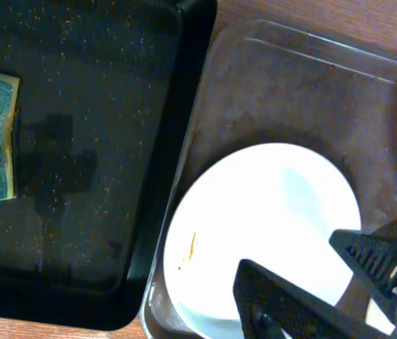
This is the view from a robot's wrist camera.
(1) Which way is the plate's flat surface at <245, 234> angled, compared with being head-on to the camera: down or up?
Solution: down
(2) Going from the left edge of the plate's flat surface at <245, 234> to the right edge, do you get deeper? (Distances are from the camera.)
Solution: yes
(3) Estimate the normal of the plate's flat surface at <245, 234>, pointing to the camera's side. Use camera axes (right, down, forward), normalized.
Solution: (0.44, 0.13, -0.89)
